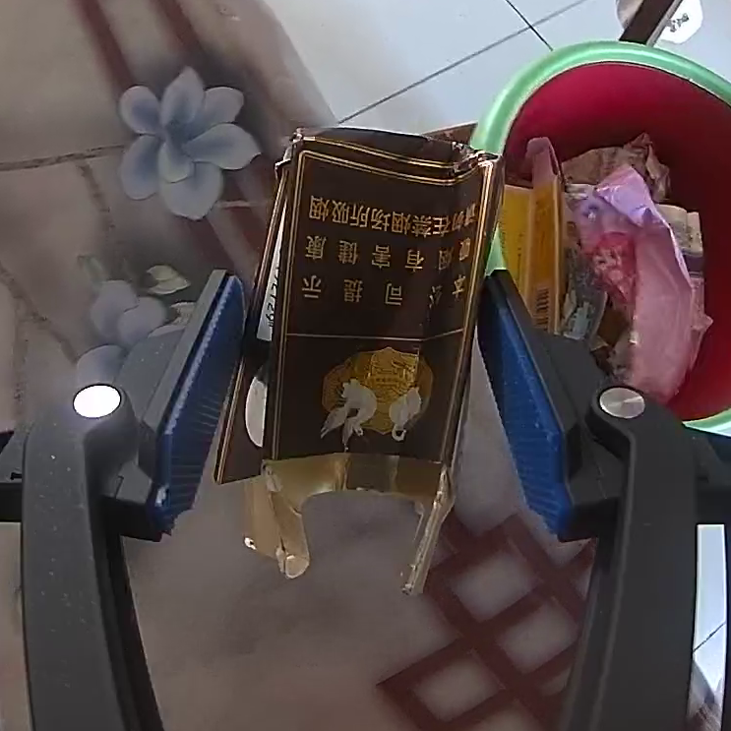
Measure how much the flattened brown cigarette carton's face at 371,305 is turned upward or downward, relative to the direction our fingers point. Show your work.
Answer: Normal (right, down, forward): [0.20, 0.16, -0.97]
Fingers: [-0.02, -0.60, 0.80]
Result: Up by 28°
